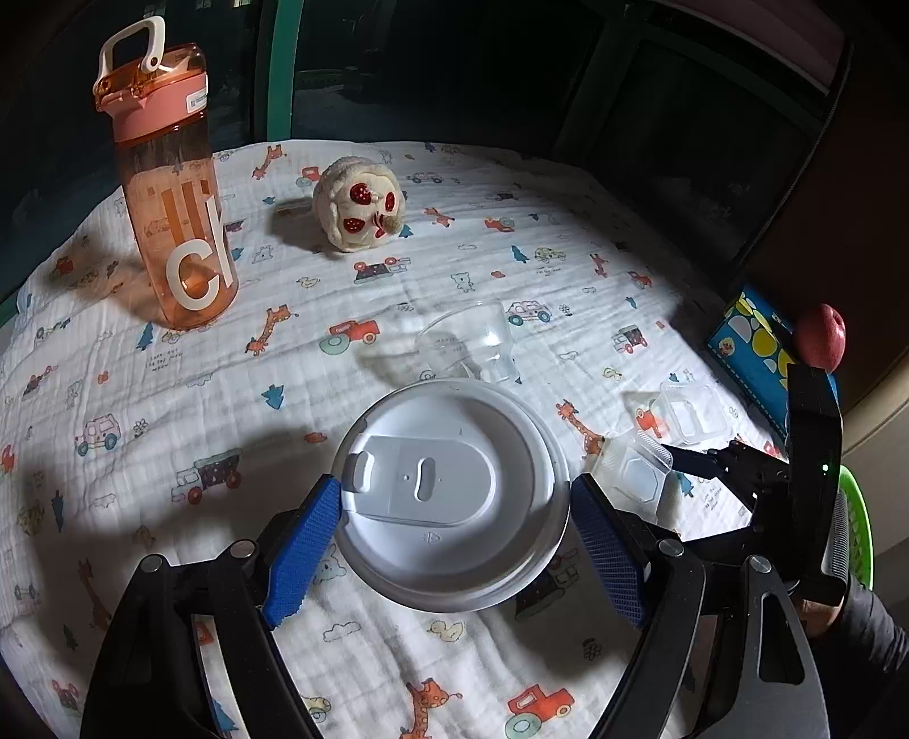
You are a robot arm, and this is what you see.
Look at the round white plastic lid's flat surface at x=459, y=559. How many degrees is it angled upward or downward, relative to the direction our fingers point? Upward by 39°
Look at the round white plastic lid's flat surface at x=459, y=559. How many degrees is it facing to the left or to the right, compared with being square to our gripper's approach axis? To the left by 5°
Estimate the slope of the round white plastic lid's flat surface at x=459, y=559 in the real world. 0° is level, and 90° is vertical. 18°
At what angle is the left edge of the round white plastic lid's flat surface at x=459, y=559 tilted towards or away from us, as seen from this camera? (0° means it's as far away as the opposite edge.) Away from us by 2°
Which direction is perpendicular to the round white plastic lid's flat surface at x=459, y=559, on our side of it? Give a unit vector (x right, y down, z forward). (-0.05, -0.45, -0.89)
